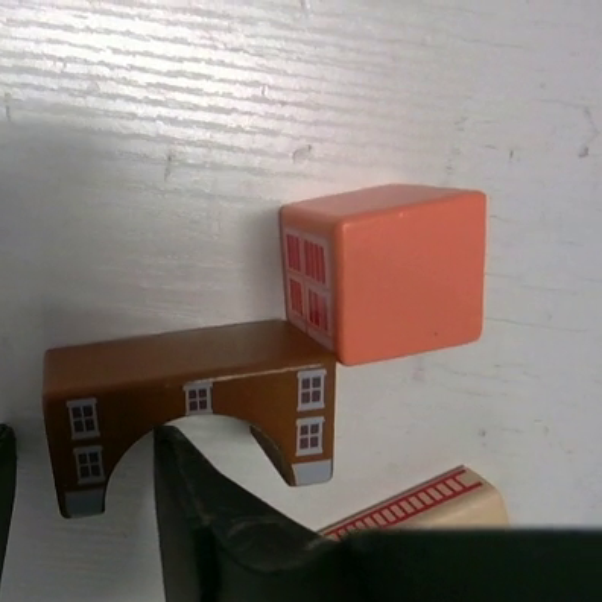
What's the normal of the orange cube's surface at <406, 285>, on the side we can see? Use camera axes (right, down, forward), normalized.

(0.36, 0.24, -0.90)

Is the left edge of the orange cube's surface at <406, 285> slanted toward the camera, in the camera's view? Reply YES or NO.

YES

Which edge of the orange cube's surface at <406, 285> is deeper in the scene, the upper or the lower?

The lower edge

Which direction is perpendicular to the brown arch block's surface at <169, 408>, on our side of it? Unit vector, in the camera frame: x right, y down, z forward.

(0.35, 0.20, -0.91)

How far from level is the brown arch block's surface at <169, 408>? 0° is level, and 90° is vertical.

3 deg

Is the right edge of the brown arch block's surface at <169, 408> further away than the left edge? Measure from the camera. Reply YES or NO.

YES

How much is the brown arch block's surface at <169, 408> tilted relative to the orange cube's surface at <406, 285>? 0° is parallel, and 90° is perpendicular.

2 deg

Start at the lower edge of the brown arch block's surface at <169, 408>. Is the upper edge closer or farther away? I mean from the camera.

Closer

